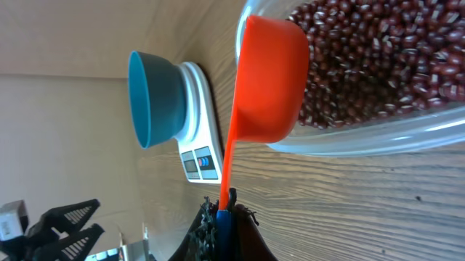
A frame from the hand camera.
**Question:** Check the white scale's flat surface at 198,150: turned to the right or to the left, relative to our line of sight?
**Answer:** To the left

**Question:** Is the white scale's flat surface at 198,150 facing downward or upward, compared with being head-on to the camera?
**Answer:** Downward

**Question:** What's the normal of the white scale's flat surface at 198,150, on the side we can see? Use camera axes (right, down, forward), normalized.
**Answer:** [-0.82, 0.19, -0.54]

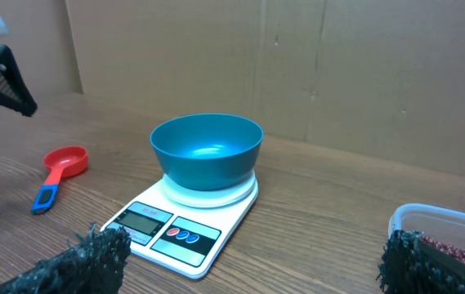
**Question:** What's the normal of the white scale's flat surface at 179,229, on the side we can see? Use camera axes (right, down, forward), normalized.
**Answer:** [-0.04, -0.85, -0.52]

